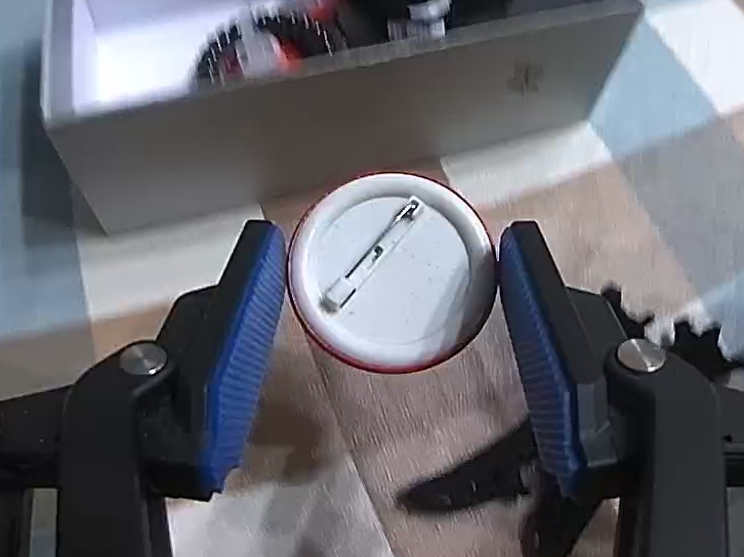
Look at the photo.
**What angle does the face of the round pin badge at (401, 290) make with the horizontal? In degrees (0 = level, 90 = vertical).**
10 degrees

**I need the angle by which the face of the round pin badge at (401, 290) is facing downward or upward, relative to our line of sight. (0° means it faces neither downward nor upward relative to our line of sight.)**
Up by 11 degrees

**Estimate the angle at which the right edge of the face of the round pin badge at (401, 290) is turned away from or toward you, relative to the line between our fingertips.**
0 degrees

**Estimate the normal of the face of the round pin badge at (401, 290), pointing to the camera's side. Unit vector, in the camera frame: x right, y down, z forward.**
x=-0.01, y=-0.21, z=-0.98

